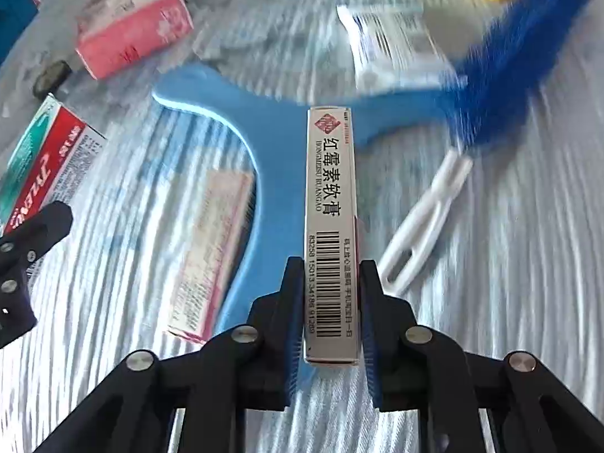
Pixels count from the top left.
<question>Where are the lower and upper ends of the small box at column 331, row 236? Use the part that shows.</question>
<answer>column 329, row 365 and column 332, row 106</answer>
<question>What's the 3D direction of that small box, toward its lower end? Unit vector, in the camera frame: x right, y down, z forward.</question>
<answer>x=-0.05, y=0.93, z=-0.36</answer>
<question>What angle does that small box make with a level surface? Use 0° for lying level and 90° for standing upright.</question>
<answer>0°</answer>
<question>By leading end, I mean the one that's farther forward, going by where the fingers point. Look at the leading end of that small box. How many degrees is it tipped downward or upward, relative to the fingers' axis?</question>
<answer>46° upward</answer>
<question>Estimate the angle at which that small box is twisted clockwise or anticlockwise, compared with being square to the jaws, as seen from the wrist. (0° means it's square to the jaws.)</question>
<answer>1° clockwise</answer>
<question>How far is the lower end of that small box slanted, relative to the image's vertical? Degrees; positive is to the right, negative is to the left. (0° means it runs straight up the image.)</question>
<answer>-1</answer>
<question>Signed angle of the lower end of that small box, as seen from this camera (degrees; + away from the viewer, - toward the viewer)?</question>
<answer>-23</answer>
